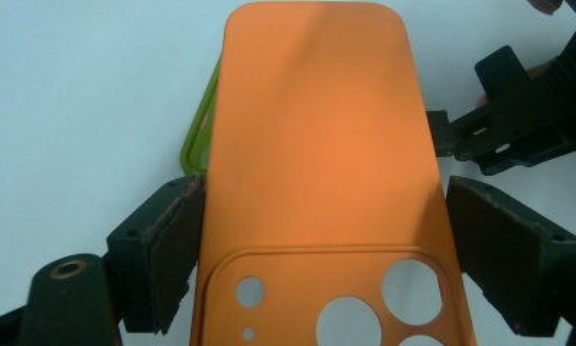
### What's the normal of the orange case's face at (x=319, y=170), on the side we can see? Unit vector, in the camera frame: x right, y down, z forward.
(-0.01, -0.42, -0.91)

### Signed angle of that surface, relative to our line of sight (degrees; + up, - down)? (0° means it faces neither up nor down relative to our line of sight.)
25

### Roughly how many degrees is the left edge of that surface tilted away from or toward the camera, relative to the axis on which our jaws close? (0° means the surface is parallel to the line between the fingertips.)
1° toward

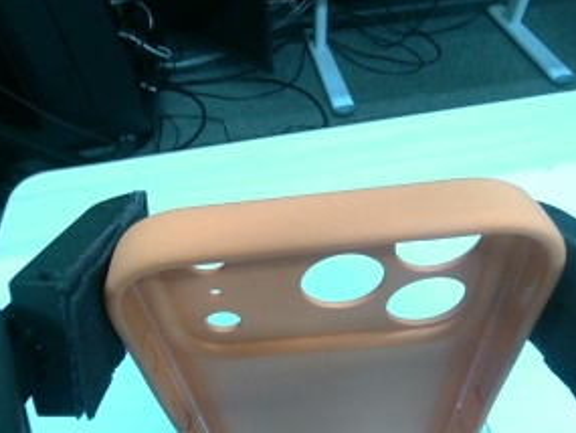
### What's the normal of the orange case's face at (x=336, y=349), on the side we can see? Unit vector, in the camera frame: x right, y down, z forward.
(0.04, 0.61, -0.79)

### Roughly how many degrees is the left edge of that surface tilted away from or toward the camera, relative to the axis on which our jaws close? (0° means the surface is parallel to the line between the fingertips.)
2° toward

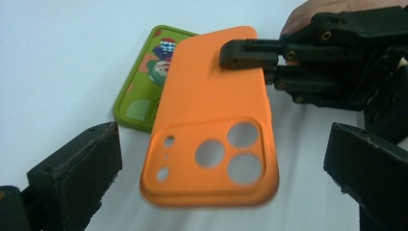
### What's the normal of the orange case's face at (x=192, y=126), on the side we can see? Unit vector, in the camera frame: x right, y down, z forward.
(-0.22, -0.61, -0.76)

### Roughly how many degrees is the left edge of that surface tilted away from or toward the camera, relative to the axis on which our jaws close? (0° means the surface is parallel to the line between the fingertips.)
13° away

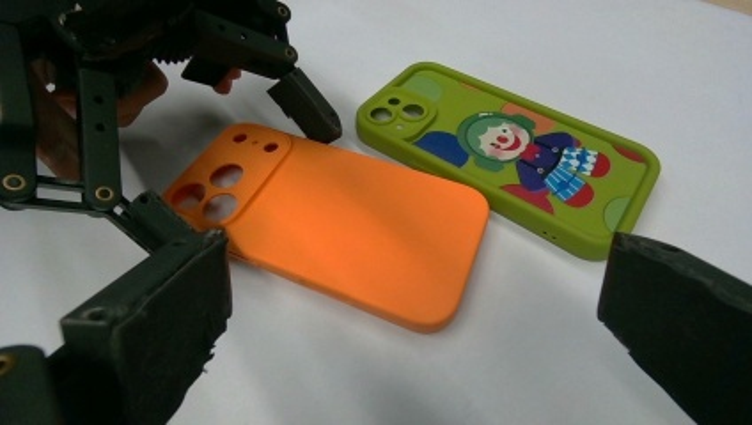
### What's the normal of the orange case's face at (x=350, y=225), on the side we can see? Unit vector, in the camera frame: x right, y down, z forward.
(-0.03, -0.58, -0.82)

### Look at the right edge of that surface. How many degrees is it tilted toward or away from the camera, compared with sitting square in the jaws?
2° toward

